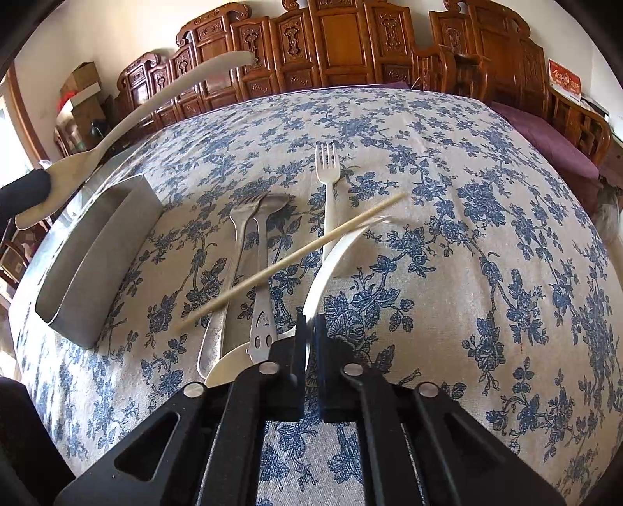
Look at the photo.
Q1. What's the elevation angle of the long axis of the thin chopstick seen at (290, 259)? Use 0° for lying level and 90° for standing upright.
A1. 1 degree.

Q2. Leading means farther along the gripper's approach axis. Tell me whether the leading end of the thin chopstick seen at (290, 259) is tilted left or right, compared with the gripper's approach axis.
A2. Right.

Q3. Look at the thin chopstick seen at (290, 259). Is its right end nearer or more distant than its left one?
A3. More distant.

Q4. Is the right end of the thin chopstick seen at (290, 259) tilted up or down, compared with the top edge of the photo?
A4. Up.

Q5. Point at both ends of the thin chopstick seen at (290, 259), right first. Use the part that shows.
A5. (406, 193) and (177, 326)

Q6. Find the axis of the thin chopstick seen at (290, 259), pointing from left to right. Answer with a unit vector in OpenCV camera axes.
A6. [0.84, -0.49, 0.21]

